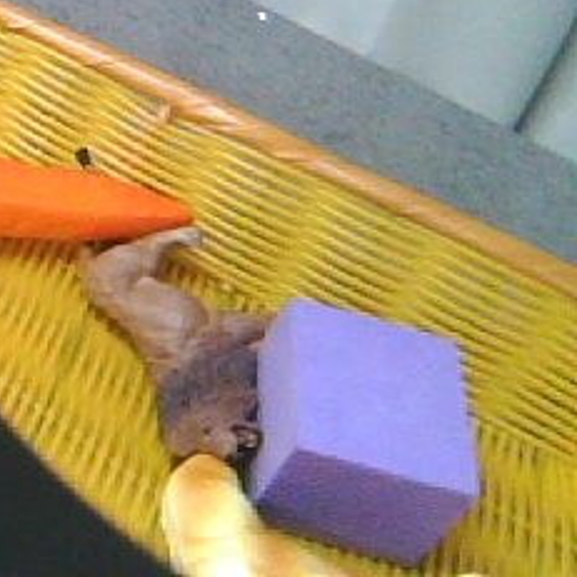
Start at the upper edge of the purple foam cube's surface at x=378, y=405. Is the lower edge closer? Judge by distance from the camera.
yes
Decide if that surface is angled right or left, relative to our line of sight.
right
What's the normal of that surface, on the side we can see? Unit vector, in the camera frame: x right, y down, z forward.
x=0.33, y=-0.55, z=-0.77
